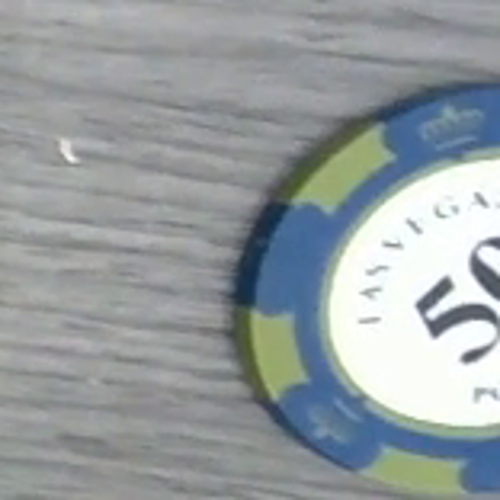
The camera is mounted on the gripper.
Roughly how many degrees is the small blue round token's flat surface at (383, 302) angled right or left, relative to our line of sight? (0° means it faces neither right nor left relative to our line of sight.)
right by 32°
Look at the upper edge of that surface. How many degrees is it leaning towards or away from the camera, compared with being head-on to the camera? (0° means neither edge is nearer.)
towards by 12°
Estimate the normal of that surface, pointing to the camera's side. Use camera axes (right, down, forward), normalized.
x=0.47, y=0.15, z=-0.87
